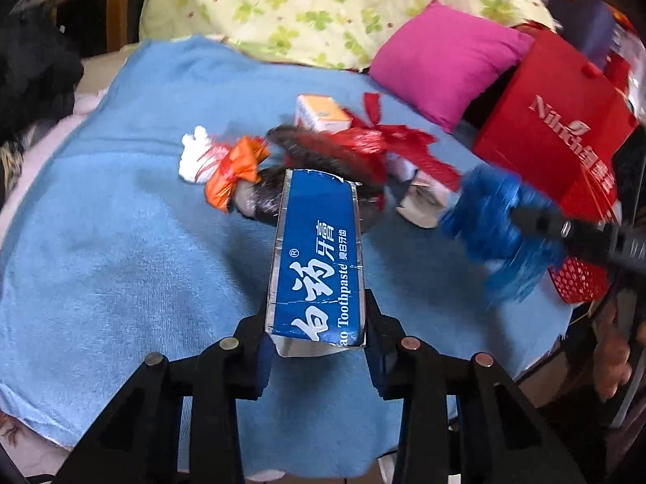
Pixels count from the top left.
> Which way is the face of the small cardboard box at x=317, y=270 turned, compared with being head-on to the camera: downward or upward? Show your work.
Normal (right, down, forward): (0.17, -0.54, -0.82)
Result: up
